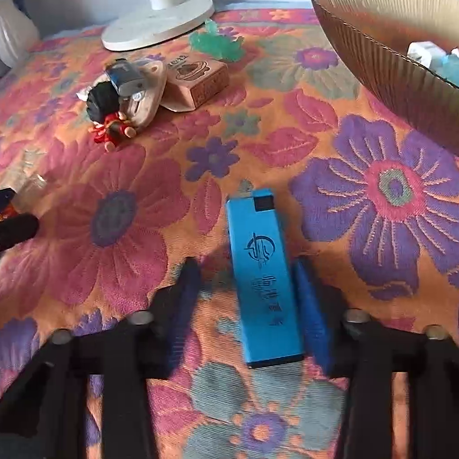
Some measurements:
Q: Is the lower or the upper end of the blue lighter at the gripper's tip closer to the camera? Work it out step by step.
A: Ends: upper 250,191; lower 276,365
Axis, lower to upper (right, down, forward): (-0.08, -0.88, 0.48)
Result: Lower.
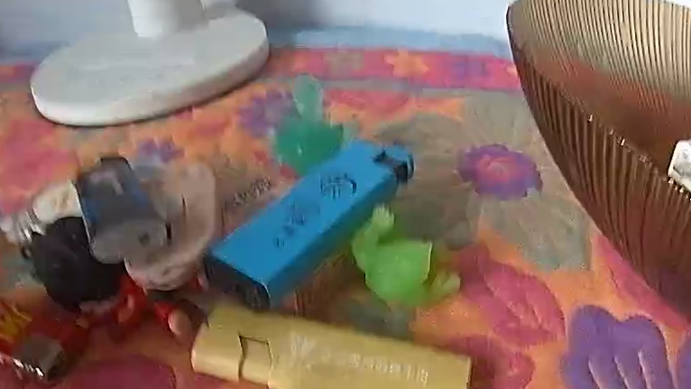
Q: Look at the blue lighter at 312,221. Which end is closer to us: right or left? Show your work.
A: Ends: right 402,144; left 222,299
Axis, left to right (right, down, forward): (0.58, -0.50, 0.64)
Result: Left.
